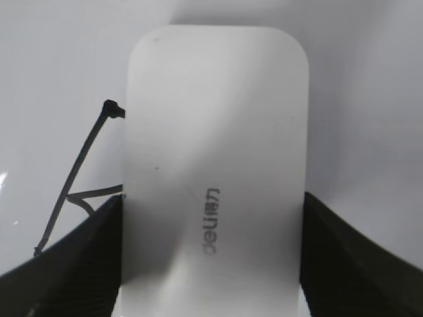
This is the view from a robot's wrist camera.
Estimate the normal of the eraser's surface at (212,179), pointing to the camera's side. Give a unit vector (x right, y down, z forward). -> (-0.02, 0.04, -1.00)
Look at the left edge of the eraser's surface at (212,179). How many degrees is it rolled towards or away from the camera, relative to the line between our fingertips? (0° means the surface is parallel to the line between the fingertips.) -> 3° away from the camera
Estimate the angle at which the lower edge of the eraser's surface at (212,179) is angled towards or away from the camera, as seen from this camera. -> 6° away from the camera
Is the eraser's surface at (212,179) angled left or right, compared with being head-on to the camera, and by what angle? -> 1° left
